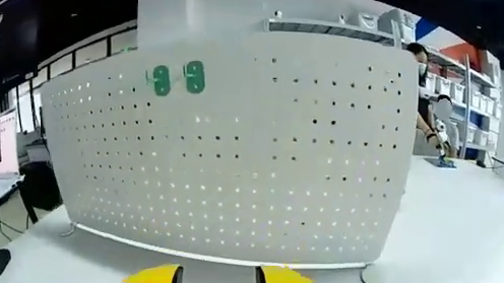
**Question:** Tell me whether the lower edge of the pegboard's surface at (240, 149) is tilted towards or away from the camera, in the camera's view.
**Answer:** away from the camera

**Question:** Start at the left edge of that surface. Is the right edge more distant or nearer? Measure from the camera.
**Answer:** nearer

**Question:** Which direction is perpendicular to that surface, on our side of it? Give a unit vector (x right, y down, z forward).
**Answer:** [-0.09, 0.23, -0.97]

